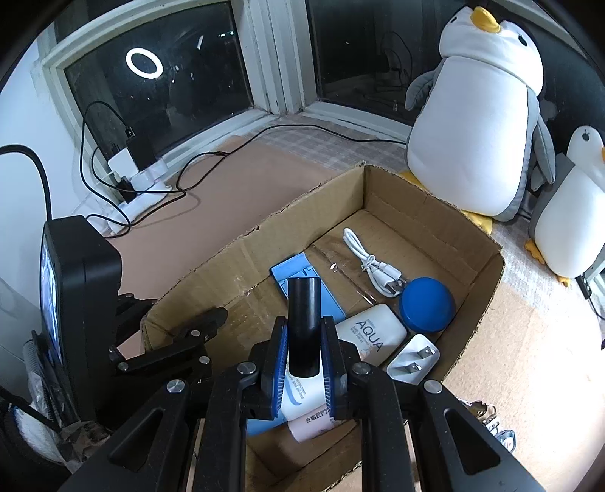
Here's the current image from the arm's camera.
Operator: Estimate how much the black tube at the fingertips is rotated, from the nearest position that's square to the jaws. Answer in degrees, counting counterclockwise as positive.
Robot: -1
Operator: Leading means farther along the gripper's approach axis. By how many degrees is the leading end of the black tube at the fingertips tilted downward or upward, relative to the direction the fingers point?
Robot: up by 74°
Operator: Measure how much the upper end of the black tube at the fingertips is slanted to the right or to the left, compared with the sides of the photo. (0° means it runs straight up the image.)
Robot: right by 1°
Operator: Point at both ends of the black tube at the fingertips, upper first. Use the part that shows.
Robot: <305, 277> and <304, 377>
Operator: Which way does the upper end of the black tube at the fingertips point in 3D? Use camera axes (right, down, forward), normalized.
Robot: (0.01, -1.00, 0.10)
